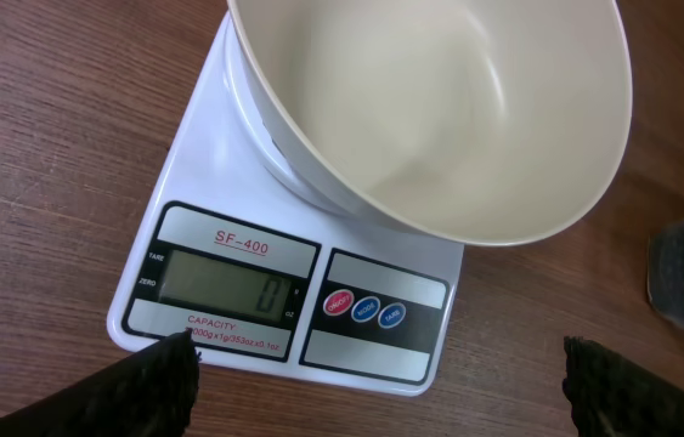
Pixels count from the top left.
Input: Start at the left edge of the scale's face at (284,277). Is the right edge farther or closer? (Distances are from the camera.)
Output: farther
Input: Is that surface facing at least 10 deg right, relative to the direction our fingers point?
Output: yes
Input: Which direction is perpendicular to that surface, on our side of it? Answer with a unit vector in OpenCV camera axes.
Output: x=0.28, y=-0.06, z=-0.96
